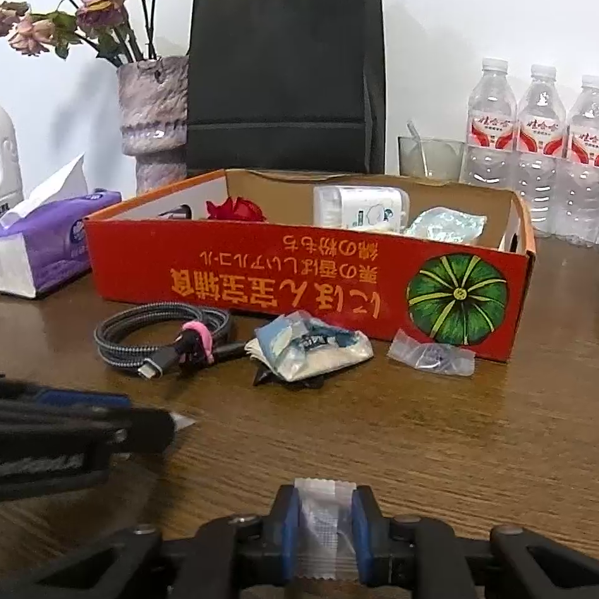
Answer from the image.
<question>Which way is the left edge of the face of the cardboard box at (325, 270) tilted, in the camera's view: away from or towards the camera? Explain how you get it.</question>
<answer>Normal (right, down, forward): x=-0.37, y=0.43, z=-0.82
Result: away from the camera</answer>
